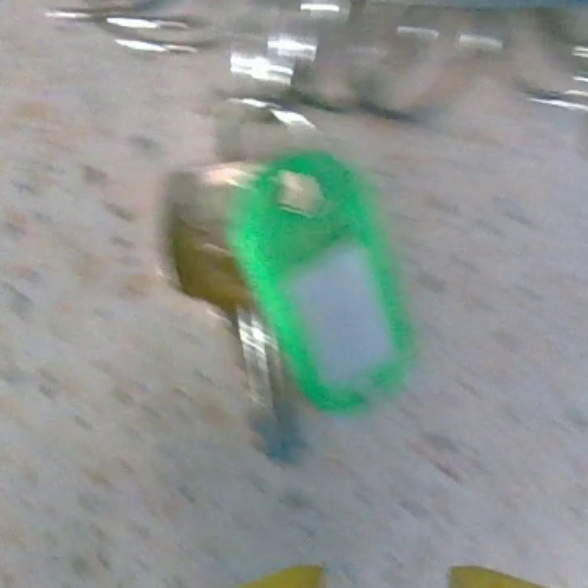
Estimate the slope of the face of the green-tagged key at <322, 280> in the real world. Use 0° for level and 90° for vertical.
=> 1 deg.
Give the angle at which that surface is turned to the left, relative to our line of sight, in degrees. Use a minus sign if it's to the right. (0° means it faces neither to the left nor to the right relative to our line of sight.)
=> -22
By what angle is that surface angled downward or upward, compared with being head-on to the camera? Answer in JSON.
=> {"direction": "down", "degrees": 16}
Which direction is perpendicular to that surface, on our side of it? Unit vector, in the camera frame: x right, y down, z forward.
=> [0.32, 0.28, -0.91]
